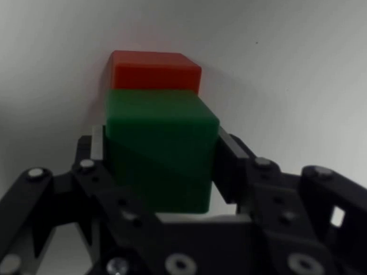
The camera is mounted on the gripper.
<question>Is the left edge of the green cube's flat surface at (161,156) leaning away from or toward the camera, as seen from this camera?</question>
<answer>Toward.</answer>
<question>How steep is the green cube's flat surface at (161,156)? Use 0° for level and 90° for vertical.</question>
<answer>1°.</answer>
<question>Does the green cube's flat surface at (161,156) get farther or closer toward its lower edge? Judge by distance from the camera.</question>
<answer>Farther.</answer>
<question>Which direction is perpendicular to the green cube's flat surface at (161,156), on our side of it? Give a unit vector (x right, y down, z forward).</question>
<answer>[0.22, 0.41, -0.88]</answer>
